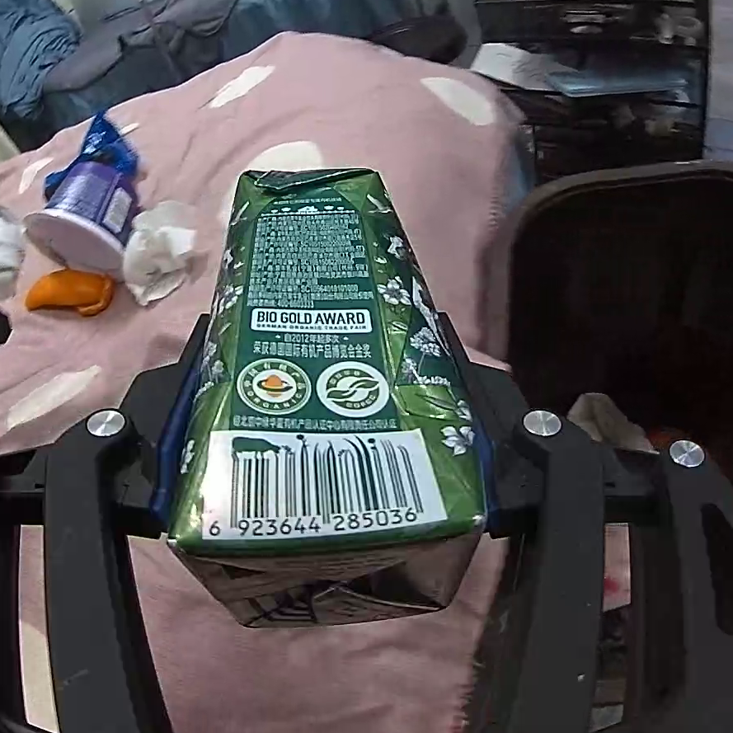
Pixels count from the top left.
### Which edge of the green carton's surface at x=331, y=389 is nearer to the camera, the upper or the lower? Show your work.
Normal (right, down, forward): [0.04, -0.62, -0.78]
Result: The lower edge.

